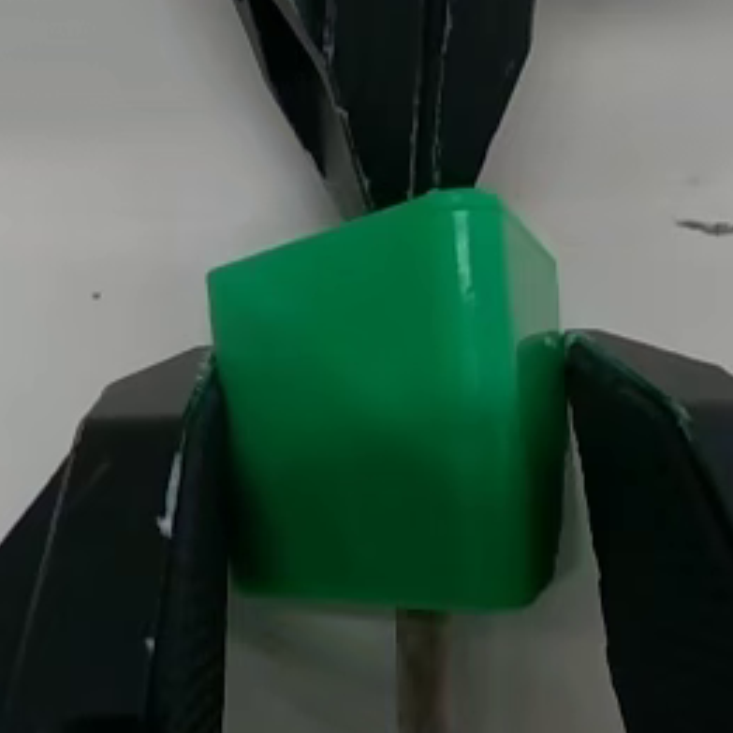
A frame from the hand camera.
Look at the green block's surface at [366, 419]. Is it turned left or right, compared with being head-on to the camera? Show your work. Normal (right, down, forward): x=-0.60, y=0.04, z=-0.80
Result: Left.
